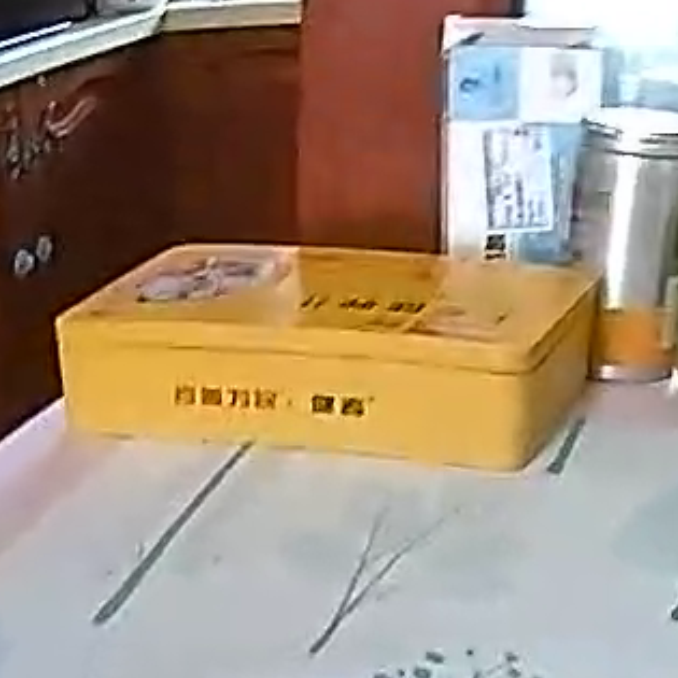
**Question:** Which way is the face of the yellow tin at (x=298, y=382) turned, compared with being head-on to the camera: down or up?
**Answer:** down

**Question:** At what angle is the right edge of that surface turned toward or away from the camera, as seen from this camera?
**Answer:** 24° toward

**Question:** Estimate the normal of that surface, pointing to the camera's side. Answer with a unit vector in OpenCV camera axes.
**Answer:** [-0.36, 0.28, -0.89]

